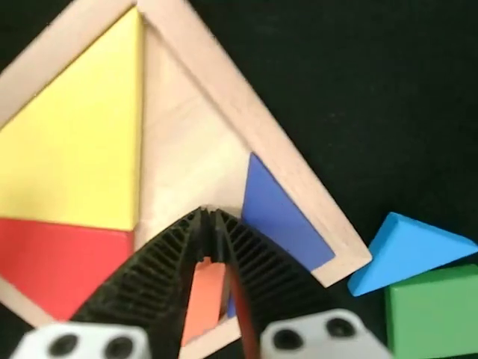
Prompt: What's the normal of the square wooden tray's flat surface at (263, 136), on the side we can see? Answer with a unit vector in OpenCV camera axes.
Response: x=0.00, y=0.38, z=-0.92

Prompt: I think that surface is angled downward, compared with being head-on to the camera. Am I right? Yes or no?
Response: Yes.

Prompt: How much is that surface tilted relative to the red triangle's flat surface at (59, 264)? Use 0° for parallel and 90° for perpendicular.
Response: 1°.

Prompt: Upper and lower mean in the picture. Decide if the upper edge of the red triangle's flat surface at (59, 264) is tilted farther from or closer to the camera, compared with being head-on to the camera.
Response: Closer to the camera.

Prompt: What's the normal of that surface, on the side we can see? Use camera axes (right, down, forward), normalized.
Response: x=0.01, y=0.40, z=-0.92

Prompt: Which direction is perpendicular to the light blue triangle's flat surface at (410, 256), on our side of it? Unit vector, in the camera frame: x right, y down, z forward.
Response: x=0.00, y=0.41, z=-0.91

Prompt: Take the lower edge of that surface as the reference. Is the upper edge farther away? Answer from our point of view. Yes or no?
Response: No.

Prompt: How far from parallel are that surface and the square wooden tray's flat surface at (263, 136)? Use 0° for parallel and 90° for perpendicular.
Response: 2°.

